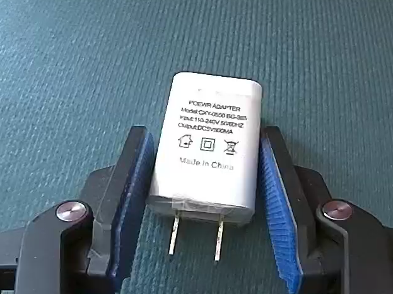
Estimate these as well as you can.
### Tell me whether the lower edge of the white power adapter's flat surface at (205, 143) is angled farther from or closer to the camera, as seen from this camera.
Closer.

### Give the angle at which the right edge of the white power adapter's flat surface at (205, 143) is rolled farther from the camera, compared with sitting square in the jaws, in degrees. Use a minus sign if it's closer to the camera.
-1

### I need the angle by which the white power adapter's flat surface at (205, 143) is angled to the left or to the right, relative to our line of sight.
0°.

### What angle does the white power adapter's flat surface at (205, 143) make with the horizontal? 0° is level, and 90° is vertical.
1°.

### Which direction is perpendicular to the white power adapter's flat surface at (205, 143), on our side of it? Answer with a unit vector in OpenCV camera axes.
(-0.02, -0.37, -0.93)

